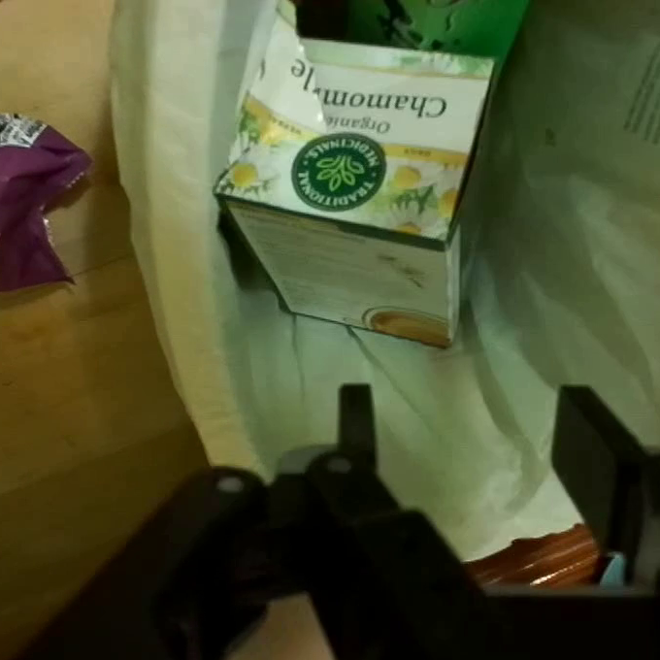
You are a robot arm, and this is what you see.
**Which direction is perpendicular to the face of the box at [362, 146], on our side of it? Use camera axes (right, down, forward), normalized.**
x=-0.12, y=-0.28, z=-0.95

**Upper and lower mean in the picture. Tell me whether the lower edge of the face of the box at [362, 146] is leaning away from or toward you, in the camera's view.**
toward me

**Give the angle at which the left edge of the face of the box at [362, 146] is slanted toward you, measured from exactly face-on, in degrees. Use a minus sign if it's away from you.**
-5

